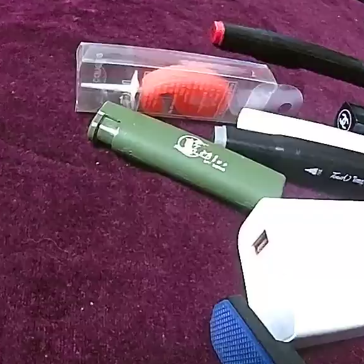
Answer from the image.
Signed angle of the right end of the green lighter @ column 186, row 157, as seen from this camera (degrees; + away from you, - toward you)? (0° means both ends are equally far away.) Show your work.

Ends: right column 278, row 200; left column 92, row 117
Axis, left to right (right, down, forward): [0.91, 0.41, -0.04]
Result: -3

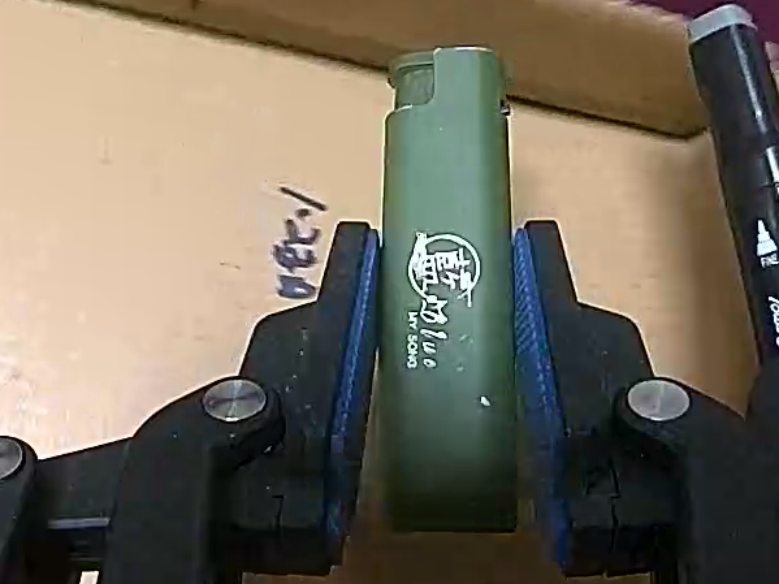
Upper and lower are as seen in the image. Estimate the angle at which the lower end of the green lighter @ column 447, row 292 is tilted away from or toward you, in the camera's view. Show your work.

Ends: lower column 450, row 534; upper column 444, row 47
Axis, upper to lower (right, down, forward): [-0.01, 0.97, -0.23]
Result: 15° toward

